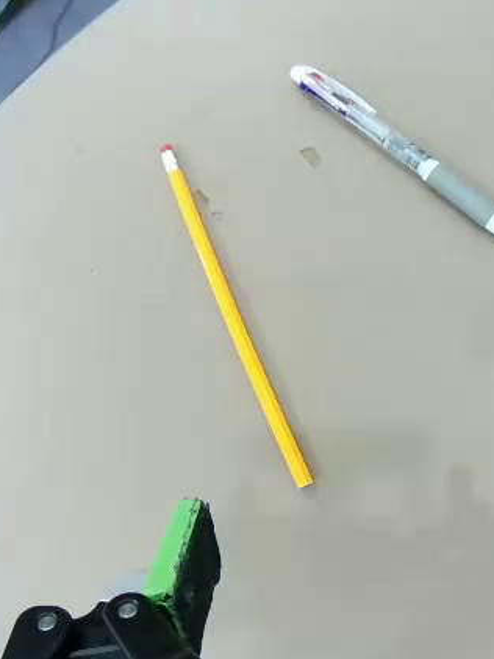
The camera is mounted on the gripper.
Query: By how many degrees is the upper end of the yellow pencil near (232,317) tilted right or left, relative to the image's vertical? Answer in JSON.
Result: {"direction": "left", "degrees": 23}
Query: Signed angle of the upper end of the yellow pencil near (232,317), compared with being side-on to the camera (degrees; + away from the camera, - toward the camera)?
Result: 19
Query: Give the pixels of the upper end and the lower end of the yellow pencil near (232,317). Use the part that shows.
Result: (164,146) and (305,485)
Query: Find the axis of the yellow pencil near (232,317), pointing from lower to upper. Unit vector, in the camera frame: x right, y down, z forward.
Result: [-0.38, -0.89, 0.26]
